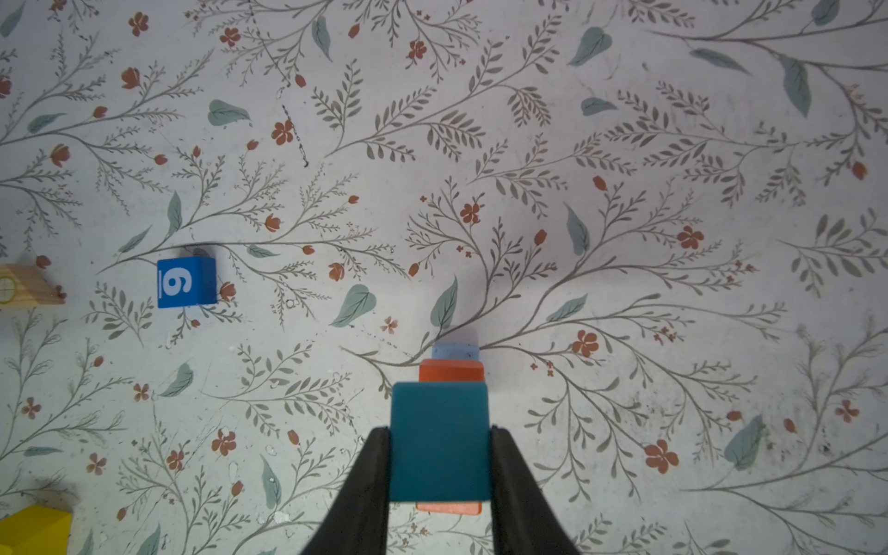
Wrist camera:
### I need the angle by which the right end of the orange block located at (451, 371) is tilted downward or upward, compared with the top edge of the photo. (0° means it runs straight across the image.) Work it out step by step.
Ends: right (484, 372); left (419, 370)
Result: Downward by 1 deg

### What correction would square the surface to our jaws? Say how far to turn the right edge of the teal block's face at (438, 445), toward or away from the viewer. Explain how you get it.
Normal (right, down, forward): [-0.01, -0.18, -0.98]
Line between the fingertips: [1.00, 0.00, 0.02]
Result: Turn it away from the viewer by 2 deg

